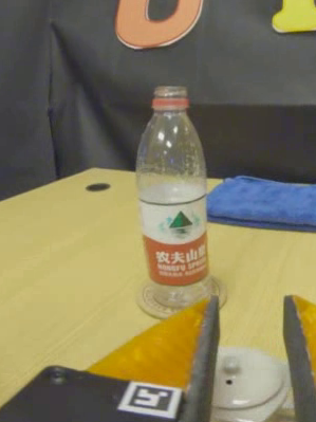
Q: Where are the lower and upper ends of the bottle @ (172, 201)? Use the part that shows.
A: (184, 314) and (168, 87)
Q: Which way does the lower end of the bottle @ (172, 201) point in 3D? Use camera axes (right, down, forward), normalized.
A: [0.07, 0.96, 0.28]
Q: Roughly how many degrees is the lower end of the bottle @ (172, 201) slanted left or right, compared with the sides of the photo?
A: 4 deg right
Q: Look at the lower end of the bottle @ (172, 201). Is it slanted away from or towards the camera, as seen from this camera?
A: away
